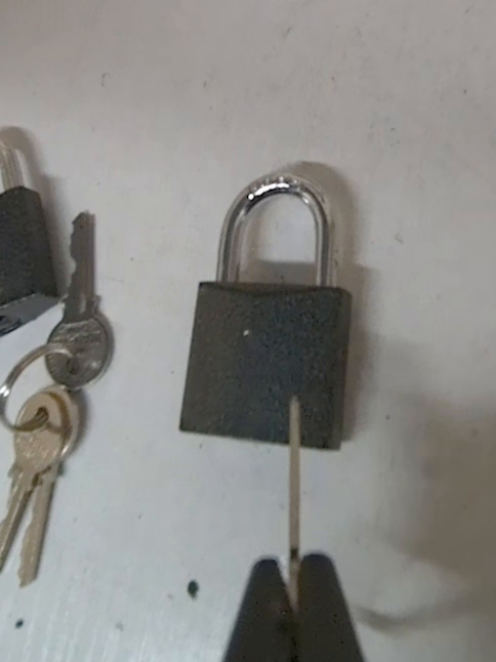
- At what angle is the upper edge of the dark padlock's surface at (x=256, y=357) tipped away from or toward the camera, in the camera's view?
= away by 4°
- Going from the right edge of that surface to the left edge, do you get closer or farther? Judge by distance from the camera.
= farther
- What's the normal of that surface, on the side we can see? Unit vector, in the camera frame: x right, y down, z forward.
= [-0.40, -0.09, -0.91]
